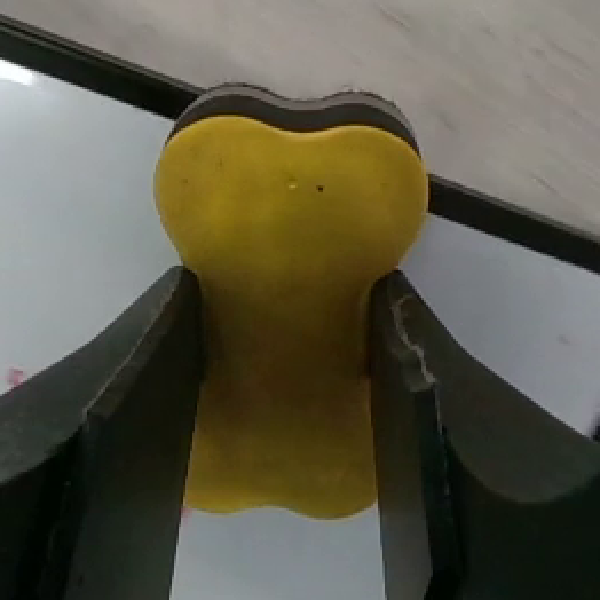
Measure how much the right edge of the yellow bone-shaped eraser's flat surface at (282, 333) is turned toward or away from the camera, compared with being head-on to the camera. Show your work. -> Normal (right, down, forward): x=-0.08, y=0.48, z=-0.87
Result: toward the camera by 7°
